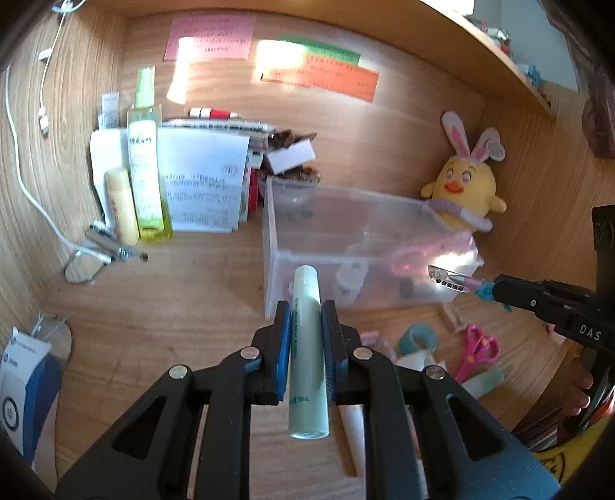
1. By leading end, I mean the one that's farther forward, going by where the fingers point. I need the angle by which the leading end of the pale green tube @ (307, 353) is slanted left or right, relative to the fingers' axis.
0°
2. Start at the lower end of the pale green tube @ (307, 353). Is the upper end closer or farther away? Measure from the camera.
farther away
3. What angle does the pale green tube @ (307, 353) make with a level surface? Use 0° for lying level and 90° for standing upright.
3°
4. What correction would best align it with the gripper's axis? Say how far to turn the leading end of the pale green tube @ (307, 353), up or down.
turn it down by 18°
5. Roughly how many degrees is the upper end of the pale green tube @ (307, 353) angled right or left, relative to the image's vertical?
left by 1°
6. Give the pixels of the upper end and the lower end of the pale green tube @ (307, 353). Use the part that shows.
(306, 265) and (308, 439)
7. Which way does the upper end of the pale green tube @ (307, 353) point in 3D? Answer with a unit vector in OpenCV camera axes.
[-0.01, -0.56, 0.83]
